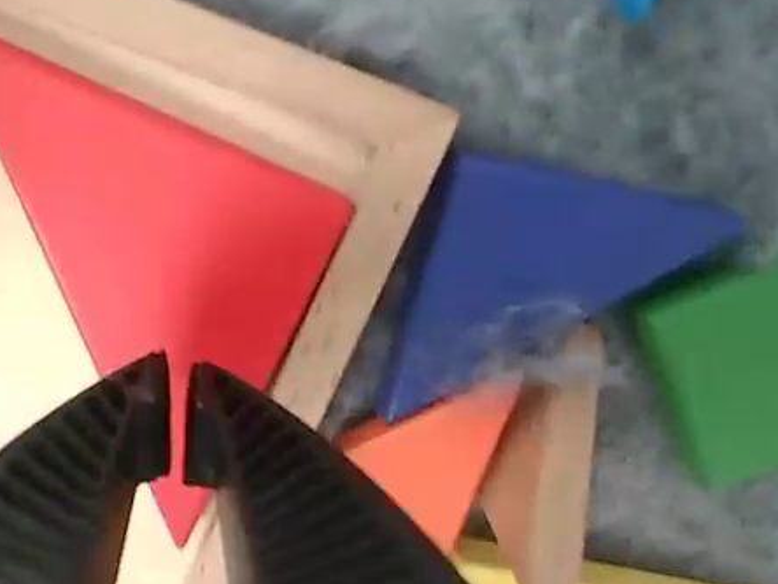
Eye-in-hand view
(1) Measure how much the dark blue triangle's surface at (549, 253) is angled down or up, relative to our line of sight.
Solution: 12 degrees down
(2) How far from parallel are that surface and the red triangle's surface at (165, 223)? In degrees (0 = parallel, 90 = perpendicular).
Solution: 1 degree
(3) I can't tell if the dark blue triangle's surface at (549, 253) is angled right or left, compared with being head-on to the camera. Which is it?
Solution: Right
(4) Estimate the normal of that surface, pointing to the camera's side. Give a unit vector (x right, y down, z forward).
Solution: [0.13, 0.25, -0.96]
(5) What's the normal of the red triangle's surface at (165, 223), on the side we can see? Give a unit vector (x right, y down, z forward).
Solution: [0.11, 0.26, -0.96]
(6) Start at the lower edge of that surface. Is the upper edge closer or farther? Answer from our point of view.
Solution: Closer
